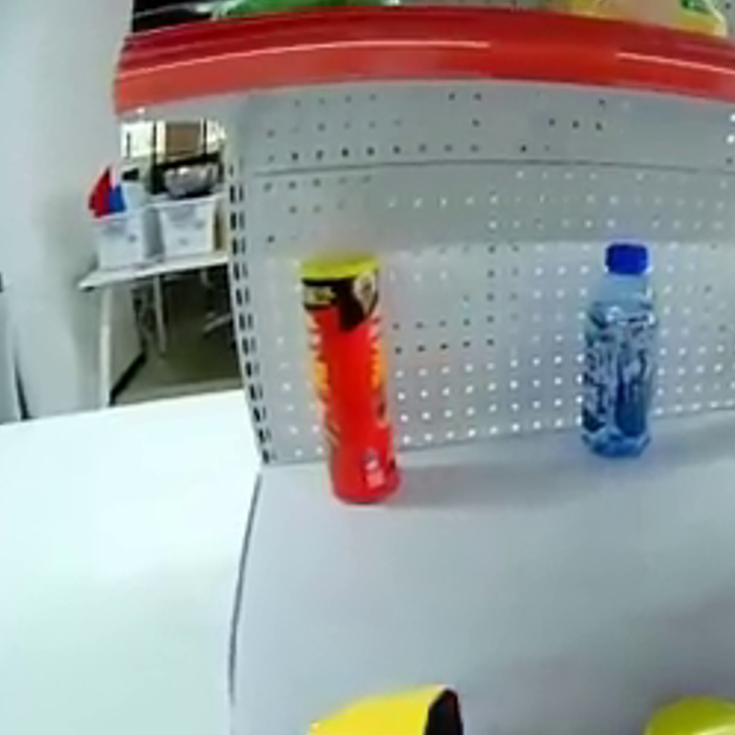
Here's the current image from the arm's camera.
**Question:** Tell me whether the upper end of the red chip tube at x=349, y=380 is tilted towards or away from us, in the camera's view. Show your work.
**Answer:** Ends: upper x=339, y=255; lower x=368, y=504
Axis, lower to upper (right, down, forward): x=-0.10, y=-0.93, z=-0.36
Result: towards

